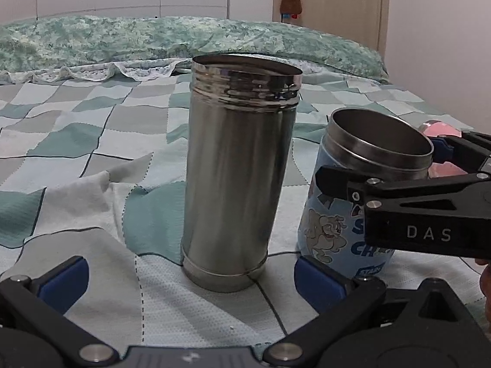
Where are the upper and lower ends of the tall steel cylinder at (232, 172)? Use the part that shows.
(247, 53) and (214, 291)
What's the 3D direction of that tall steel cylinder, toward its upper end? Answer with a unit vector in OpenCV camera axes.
x=0.15, y=-0.87, z=-0.47
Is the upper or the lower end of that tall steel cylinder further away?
The lower end
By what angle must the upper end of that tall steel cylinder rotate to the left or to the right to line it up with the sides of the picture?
Turn it 8 deg to the left
